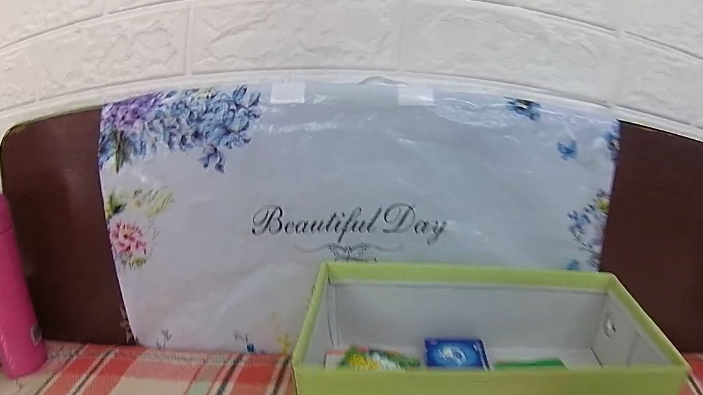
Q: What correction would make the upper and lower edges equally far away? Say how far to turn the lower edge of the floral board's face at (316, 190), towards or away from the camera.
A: Turn it 12 deg towards the camera
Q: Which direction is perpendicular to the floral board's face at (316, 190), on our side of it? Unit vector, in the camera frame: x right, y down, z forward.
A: x=-0.07, y=0.23, z=-0.97
